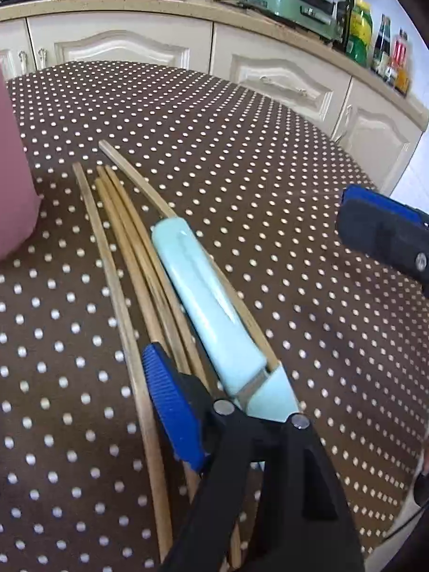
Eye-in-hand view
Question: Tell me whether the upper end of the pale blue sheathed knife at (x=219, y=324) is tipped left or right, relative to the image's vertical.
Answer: left

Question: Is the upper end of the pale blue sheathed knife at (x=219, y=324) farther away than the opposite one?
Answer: yes

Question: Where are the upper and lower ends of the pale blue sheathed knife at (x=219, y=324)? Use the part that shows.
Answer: (x=158, y=222) and (x=266, y=431)

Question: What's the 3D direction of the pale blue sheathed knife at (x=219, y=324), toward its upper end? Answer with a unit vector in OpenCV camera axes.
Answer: [-0.51, -0.81, 0.28]

